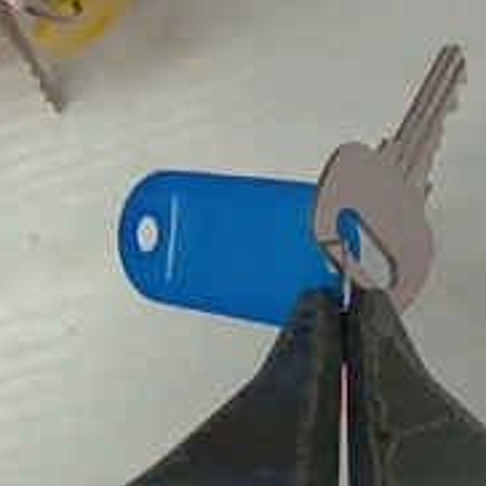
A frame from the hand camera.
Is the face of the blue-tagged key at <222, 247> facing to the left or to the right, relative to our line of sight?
Left

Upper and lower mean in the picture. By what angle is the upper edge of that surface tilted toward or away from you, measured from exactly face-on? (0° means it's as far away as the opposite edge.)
6 degrees away

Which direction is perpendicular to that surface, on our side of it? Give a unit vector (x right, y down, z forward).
x=-0.62, y=-0.08, z=-0.78

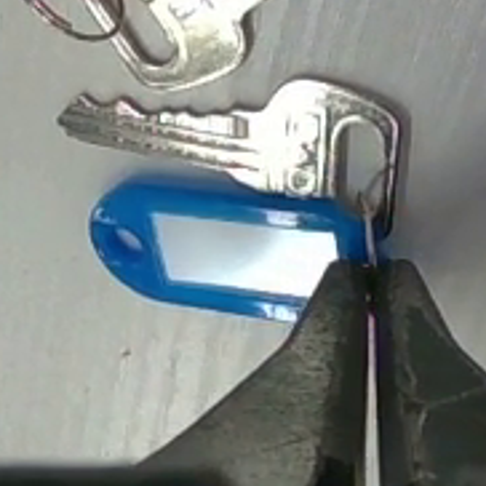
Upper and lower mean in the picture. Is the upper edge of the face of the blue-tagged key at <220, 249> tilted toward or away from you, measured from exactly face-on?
Toward

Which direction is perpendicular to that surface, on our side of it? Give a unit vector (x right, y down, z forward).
x=-0.36, y=0.52, z=-0.77

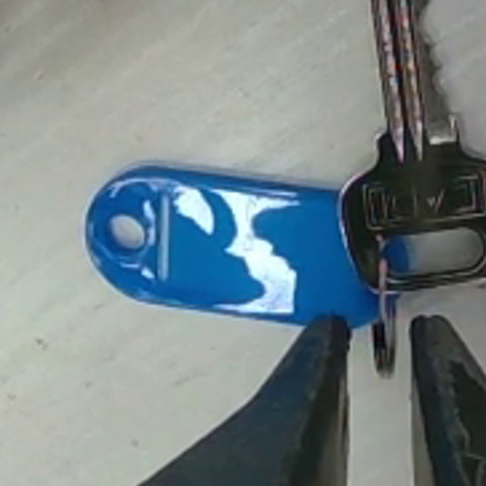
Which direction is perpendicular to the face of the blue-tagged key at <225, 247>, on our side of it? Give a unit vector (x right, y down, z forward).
x=-0.24, y=0.38, z=-0.89

